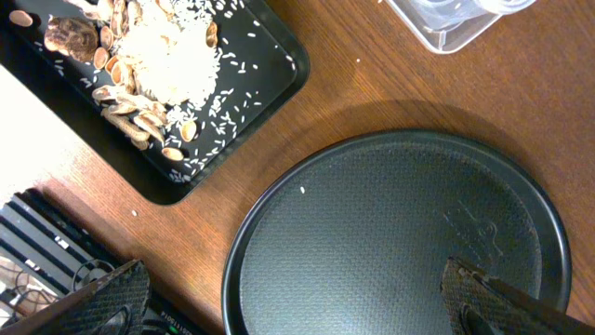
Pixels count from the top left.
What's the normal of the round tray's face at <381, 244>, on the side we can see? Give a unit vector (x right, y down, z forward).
[0.01, 0.21, -0.98]
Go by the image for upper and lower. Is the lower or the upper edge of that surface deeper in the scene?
the lower edge
